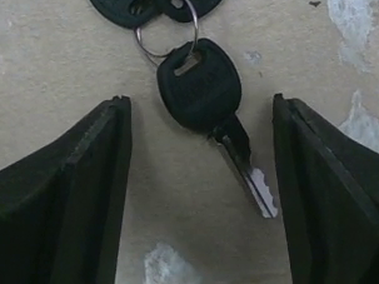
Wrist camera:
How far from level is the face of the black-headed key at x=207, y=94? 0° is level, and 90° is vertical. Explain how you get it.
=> Normal (right, down, forward): [0.06, 0.04, -1.00]
Up: [-0.05, 0.20, -0.98]
Result: 11°
